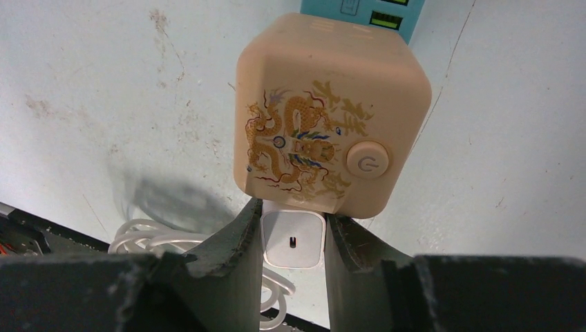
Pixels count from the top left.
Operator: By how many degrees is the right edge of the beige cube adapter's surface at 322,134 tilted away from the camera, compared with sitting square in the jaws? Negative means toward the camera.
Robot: -6
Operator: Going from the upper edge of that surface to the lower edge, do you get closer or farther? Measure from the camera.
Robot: Farther.
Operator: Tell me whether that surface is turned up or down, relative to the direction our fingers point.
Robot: Up.
